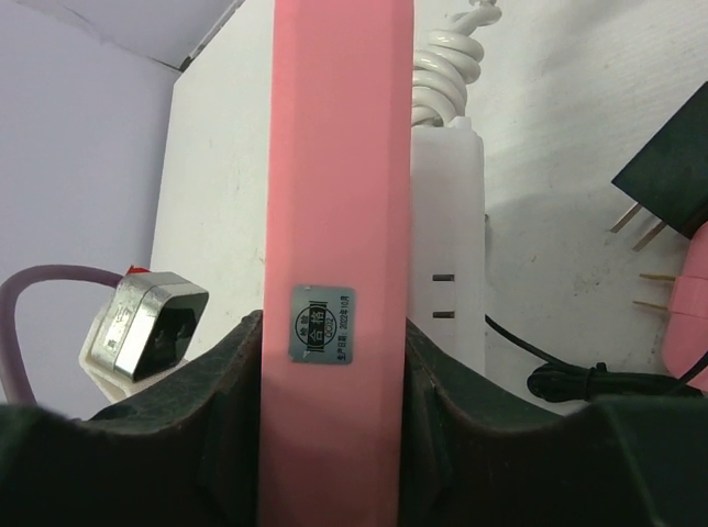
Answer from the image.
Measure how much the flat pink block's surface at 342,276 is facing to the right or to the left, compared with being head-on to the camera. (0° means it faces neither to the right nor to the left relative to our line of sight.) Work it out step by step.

Normal (right, down, forward): [0.02, 0.03, -1.00]
Result: 0 degrees.

